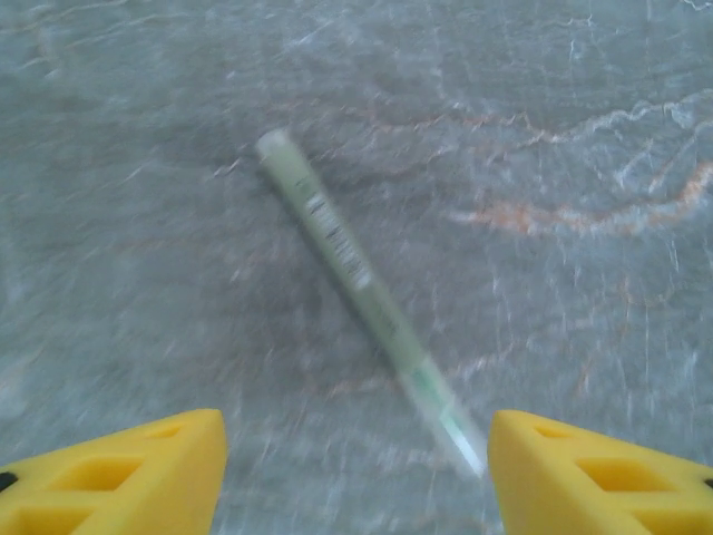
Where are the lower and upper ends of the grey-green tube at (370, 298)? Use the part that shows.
(482, 474) and (265, 133)

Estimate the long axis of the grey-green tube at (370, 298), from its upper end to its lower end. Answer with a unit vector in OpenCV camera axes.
(0.54, 0.84, 0.04)

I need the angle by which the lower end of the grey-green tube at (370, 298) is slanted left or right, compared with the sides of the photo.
right by 32°

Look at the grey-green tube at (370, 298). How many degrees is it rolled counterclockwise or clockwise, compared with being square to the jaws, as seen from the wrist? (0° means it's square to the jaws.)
counterclockwise by 33°

